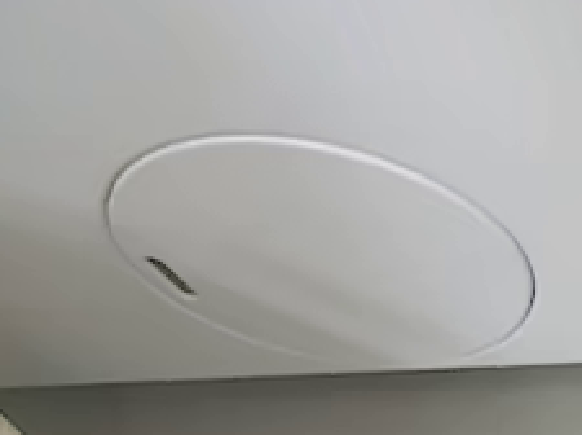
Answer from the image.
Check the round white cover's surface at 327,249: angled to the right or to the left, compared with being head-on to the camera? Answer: left
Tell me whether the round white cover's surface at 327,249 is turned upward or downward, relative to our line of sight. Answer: down
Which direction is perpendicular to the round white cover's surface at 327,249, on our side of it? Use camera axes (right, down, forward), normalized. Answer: x=-0.24, y=0.83, z=-0.51
